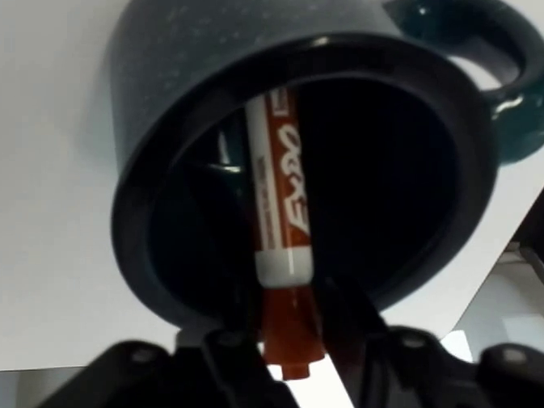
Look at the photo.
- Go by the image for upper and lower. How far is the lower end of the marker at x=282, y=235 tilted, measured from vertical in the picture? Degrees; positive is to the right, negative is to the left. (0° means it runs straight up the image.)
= 5
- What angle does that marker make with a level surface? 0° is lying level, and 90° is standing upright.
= 37°.
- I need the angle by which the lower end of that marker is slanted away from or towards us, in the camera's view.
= 8° away from us.
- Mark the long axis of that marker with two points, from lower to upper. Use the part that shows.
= x=295, y=380 and x=269, y=90
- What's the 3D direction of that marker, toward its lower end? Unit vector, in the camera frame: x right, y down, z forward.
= [0.10, 0.99, 0.07]
